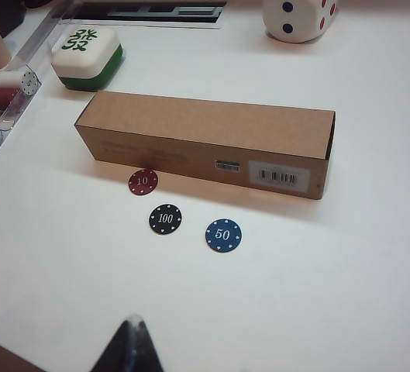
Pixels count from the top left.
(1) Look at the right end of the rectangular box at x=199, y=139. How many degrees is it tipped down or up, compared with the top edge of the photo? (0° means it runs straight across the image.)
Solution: 9° down
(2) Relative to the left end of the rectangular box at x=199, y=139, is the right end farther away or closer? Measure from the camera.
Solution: closer
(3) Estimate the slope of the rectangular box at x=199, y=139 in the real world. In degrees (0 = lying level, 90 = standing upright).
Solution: 0°
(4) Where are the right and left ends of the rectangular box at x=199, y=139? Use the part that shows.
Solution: x=329, y=160 and x=75, y=120
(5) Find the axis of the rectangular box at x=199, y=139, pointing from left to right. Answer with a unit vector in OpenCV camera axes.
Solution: (0.93, 0.20, -0.29)
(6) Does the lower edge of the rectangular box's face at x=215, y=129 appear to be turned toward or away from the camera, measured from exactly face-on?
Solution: toward
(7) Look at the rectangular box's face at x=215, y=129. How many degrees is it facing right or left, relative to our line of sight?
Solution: 10° left
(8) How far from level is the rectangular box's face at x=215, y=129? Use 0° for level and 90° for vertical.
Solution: 0°
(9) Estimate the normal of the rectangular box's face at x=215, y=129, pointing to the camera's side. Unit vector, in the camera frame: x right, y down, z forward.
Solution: (-0.15, -0.55, -0.82)
